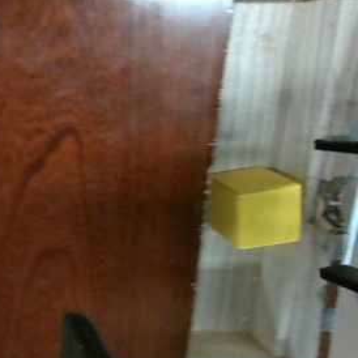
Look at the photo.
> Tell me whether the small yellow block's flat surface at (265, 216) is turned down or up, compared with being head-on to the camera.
Down
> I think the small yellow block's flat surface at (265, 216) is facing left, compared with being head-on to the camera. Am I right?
No
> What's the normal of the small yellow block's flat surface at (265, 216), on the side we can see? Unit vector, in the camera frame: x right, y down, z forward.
(0.38, 0.27, -0.88)
